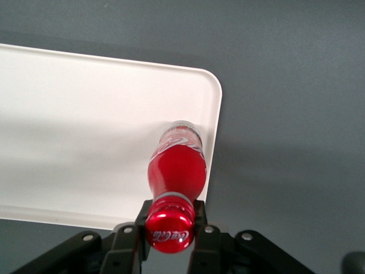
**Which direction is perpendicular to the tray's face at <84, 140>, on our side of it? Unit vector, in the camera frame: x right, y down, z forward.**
(0.00, 0.23, -0.97)

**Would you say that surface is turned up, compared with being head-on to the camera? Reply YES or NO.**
NO

